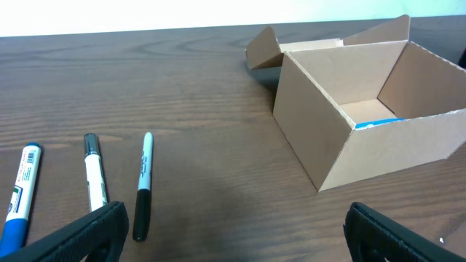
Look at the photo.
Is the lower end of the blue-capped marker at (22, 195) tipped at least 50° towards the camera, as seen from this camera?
no
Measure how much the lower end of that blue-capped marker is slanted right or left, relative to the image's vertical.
10° left
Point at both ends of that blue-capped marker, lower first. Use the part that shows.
(11, 255) and (31, 142)
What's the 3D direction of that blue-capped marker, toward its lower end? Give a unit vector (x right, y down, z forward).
[0.41, 0.68, -0.61]
